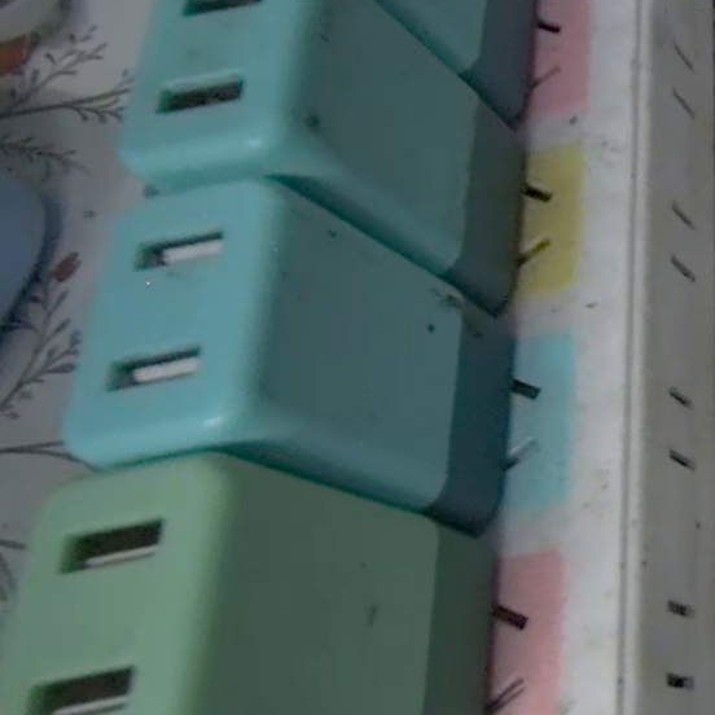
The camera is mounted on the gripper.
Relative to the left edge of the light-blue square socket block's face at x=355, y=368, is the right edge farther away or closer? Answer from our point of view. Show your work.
Normal (right, down, forward): [0.71, -0.24, -0.66]
Result: Farther away

